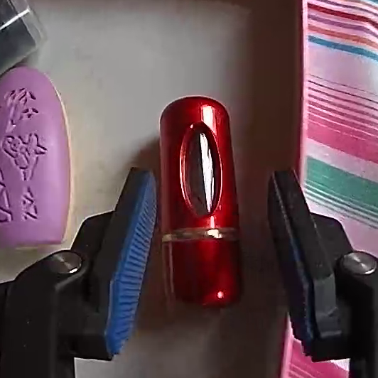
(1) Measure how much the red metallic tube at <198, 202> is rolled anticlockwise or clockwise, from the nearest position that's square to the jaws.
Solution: 5 deg anticlockwise.
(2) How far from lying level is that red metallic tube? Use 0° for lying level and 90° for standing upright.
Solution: 2 deg.
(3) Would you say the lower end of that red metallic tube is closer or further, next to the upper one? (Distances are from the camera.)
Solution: Closer.
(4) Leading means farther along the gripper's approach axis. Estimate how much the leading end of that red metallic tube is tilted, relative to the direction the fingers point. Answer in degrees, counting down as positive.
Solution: -49
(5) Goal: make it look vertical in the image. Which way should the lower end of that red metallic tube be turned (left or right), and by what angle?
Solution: Turn it 3 deg left.
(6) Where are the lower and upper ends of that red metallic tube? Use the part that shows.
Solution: <205, 307> and <193, 96>
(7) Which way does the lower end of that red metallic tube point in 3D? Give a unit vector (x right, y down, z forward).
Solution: x=0.05, y=0.98, z=-0.17
